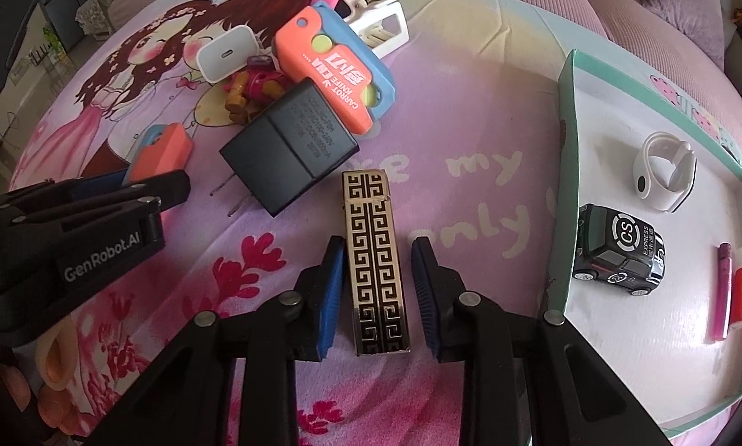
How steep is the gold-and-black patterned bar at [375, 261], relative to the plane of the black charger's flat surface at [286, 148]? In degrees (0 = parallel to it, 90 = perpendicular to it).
37°

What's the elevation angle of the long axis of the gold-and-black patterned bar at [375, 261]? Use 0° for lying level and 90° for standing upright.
1°

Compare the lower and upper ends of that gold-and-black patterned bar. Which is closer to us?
lower

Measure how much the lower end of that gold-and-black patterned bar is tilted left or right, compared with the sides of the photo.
6° right

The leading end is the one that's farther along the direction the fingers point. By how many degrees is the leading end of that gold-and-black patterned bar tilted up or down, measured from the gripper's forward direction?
45° up

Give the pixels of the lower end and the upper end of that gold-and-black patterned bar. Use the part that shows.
[384, 353] and [365, 169]

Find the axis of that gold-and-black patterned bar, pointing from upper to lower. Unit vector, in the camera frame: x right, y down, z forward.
[0.09, 0.94, -0.34]

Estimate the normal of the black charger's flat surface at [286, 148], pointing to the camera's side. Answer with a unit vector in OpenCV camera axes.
[0.40, 0.29, -0.87]

